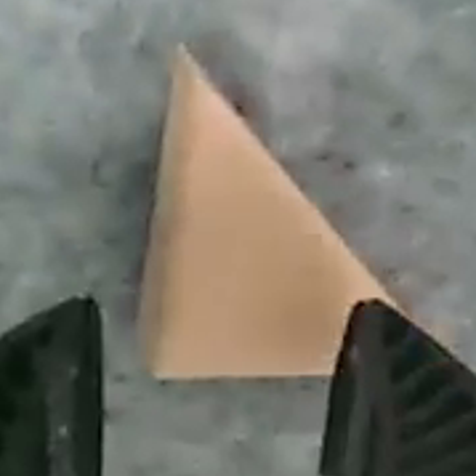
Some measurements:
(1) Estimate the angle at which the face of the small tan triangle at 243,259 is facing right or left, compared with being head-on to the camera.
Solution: right by 18°
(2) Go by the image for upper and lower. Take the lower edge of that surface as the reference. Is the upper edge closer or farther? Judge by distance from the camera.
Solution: closer
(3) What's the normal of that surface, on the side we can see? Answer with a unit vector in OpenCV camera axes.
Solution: x=0.29, y=0.31, z=-0.90
